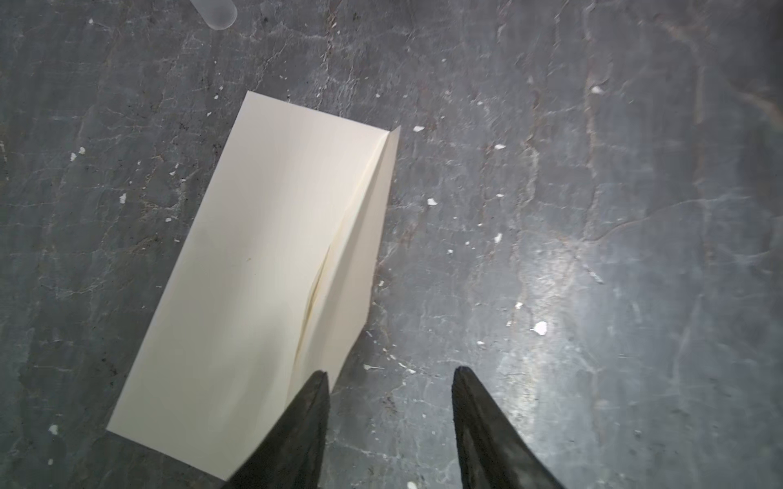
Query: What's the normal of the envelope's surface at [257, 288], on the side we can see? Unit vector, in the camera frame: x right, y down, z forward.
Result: (-0.05, -0.15, -0.99)
